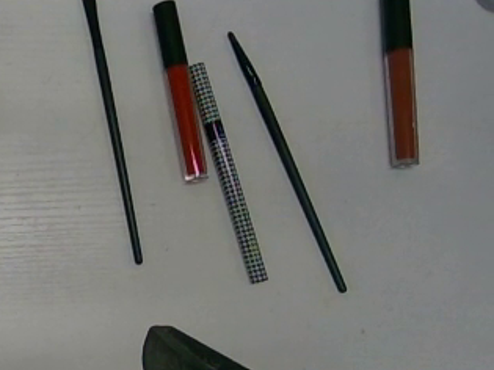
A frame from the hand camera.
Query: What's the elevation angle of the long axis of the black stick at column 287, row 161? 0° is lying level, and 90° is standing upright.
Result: 0 degrees
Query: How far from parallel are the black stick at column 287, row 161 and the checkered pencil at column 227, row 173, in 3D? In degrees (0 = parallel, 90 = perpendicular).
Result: 6 degrees
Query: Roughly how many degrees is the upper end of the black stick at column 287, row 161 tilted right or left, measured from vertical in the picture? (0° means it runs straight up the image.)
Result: Left by 23 degrees
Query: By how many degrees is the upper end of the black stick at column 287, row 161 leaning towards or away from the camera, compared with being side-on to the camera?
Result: Away by 2 degrees
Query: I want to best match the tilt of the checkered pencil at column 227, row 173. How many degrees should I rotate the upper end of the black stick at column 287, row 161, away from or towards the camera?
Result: Turn it away from the camera by 2 degrees
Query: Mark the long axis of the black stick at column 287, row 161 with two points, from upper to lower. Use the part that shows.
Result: column 231, row 31 and column 343, row 292
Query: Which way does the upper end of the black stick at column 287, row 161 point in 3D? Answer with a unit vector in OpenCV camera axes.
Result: [-0.38, -0.92, 0.03]
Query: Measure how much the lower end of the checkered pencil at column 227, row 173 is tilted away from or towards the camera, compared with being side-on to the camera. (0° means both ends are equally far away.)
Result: Towards by 4 degrees
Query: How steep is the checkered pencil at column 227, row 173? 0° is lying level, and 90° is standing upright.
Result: 1 degree
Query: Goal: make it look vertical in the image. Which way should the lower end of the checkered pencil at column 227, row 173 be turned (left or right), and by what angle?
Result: Turn it left by 16 degrees
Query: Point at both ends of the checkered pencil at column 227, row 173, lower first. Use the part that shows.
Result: column 259, row 283 and column 195, row 64
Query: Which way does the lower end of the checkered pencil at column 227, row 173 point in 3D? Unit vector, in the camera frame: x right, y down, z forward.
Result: [0.28, 0.96, -0.05]
